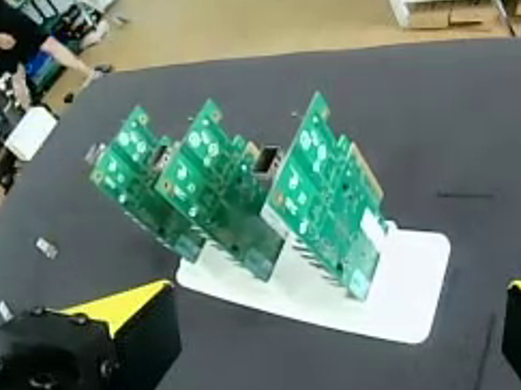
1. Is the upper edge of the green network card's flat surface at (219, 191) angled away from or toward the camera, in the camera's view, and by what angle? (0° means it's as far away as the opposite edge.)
5 degrees toward
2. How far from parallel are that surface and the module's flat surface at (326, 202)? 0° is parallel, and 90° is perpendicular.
2 degrees
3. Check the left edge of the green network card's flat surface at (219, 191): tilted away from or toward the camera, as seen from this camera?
Toward
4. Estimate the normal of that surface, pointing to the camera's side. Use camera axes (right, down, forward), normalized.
[0.75, 0.06, -0.66]
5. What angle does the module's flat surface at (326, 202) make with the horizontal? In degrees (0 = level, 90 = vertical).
89 degrees
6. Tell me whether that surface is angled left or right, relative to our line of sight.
Right
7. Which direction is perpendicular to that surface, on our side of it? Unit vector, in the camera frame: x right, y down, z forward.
[0.77, 0.08, -0.63]
